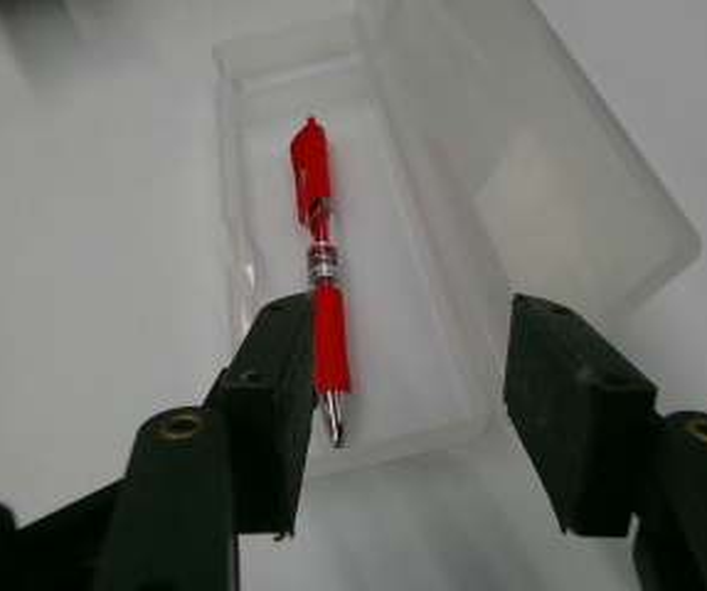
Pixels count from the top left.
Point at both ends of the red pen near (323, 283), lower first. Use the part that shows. (339, 446) and (308, 117)
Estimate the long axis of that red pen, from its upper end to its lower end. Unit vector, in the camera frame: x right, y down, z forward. x=0.11, y=0.84, z=-0.53
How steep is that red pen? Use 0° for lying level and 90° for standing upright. 0°.
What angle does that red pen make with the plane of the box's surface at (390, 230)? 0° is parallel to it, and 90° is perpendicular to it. 0°.
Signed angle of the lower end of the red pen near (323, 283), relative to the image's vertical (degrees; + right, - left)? 5
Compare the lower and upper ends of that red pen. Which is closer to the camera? The lower end.
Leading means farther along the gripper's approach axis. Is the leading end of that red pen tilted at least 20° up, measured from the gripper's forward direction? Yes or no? Yes.
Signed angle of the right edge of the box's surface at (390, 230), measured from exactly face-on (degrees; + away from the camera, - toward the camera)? -7
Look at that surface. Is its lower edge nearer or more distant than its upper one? Nearer.
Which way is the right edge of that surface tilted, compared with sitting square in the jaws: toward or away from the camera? Toward the camera.
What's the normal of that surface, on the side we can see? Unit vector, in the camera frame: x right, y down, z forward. x=-0.15, y=-0.52, z=-0.84
